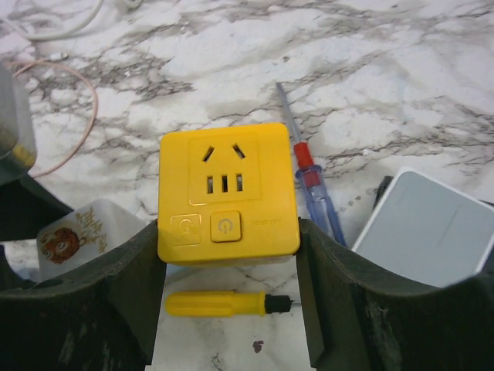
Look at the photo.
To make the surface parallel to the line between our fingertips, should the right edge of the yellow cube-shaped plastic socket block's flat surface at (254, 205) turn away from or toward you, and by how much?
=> turn it 6° away from me
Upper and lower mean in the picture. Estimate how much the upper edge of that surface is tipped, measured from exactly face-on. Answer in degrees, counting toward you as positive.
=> -13
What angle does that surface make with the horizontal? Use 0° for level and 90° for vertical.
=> 5°
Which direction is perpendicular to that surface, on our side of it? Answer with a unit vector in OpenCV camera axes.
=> (-0.12, -0.29, -0.95)
